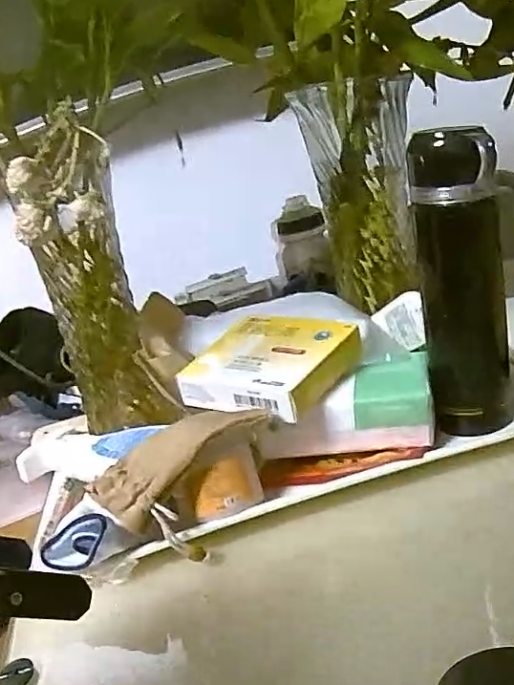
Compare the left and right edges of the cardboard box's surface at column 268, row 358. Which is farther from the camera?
the left edge

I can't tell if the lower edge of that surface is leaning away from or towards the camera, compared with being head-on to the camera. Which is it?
towards the camera

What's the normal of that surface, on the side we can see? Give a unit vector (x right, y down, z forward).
x=-0.23, y=-0.86, z=-0.45

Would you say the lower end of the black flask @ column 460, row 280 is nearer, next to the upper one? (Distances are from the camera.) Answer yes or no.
no

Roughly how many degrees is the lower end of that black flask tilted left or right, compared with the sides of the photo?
6 degrees right

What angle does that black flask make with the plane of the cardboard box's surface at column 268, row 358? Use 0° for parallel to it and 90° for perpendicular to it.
79 degrees

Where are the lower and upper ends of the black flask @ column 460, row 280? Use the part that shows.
column 477, row 435 and column 445, row 127

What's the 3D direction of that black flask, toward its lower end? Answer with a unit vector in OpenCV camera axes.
x=0.24, y=0.93, z=0.28

